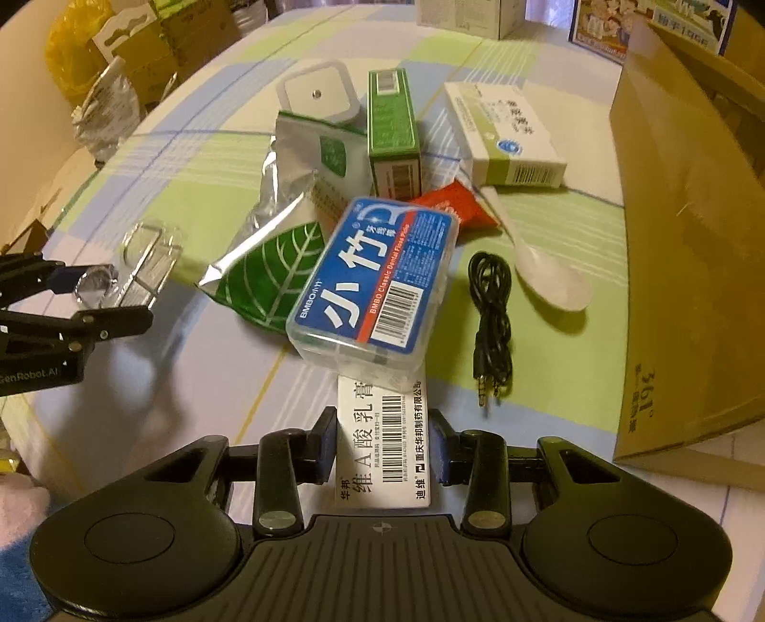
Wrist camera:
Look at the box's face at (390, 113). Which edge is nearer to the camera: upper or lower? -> the lower edge
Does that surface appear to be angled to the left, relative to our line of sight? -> yes
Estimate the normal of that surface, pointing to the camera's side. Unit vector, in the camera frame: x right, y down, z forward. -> (-0.14, -0.42, -0.90)
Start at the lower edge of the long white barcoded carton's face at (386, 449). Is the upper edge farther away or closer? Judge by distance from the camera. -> farther away
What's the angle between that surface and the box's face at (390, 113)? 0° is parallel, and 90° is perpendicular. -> 8 deg
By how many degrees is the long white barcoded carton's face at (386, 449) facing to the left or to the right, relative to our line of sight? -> 3 deg to the left
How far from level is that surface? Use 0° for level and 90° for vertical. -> 6 deg
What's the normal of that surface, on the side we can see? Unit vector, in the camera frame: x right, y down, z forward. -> (-0.06, -0.53, -0.85)
